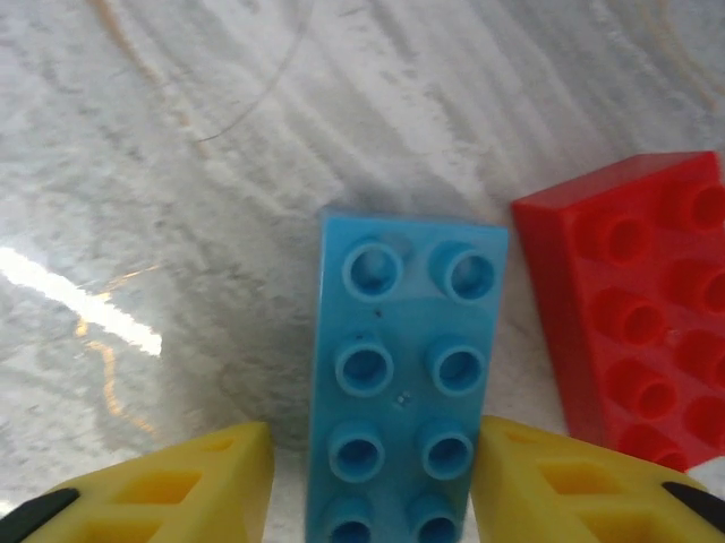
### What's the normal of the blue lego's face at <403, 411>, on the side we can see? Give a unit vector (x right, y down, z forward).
(0.11, 0.22, -0.97)

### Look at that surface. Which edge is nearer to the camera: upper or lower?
the upper edge

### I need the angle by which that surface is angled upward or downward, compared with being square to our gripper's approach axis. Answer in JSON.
{"direction": "up", "degrees": 12}

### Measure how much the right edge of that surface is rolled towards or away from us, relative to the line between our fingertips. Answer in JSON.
{"direction": "away", "degrees": 7}

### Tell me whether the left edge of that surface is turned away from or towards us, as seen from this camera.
towards

